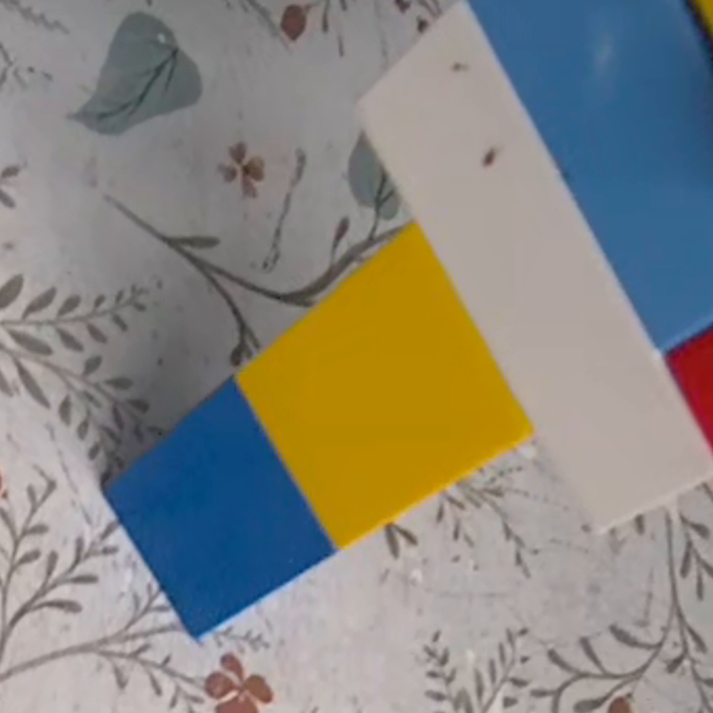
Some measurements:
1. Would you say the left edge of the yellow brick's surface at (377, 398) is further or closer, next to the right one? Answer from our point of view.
Further.
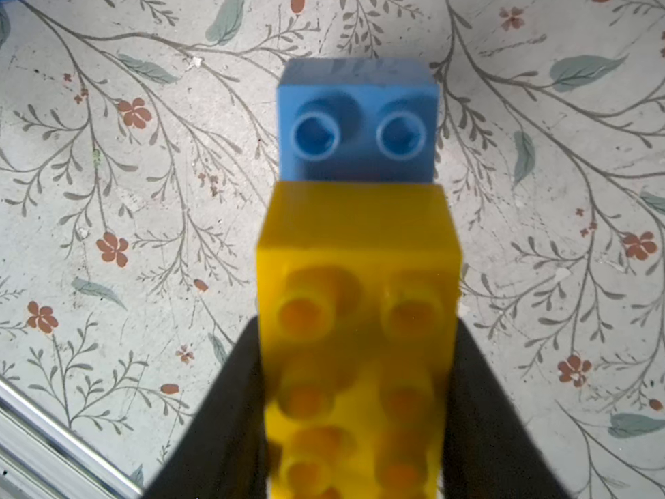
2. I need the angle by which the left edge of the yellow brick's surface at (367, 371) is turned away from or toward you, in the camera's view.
0 deg.
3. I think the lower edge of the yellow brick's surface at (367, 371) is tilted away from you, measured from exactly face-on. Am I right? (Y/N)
Y
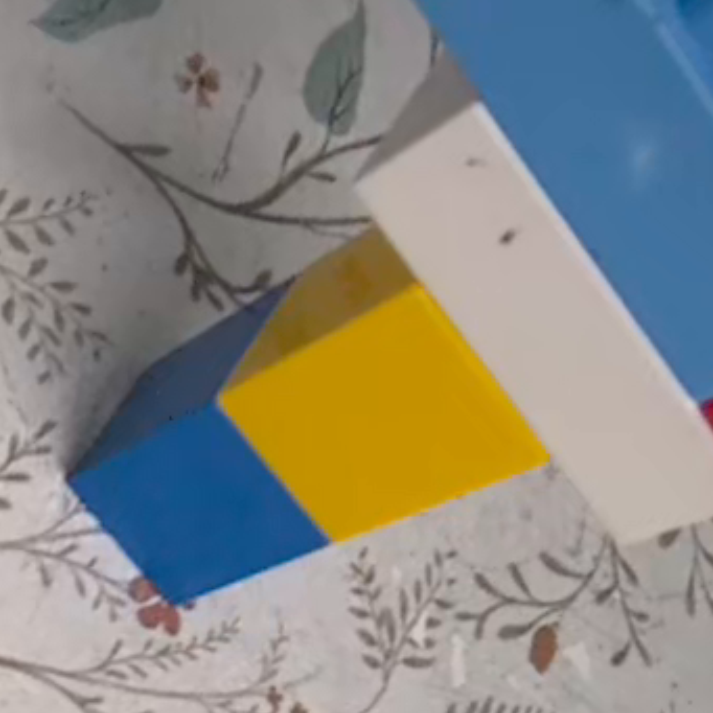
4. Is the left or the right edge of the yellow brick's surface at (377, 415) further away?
Left.
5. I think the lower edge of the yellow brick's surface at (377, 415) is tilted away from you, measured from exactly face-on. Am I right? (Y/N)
Y
